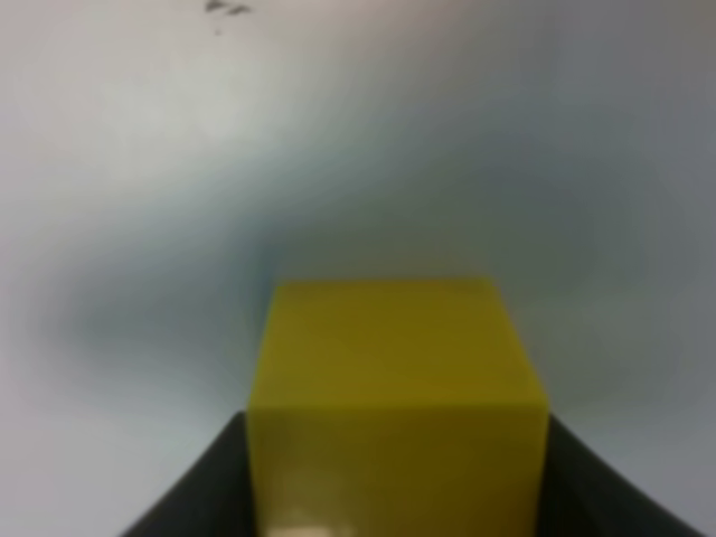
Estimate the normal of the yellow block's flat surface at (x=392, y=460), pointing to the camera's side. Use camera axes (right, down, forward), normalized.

(0.04, 0.29, -0.96)

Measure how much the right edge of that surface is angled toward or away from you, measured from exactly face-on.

Away from me by 6°

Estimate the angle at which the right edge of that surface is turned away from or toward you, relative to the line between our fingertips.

Away from me by 2°

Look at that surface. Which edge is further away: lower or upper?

The lower edge

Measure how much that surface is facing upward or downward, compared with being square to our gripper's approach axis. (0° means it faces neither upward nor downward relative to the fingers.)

Upward by 5°

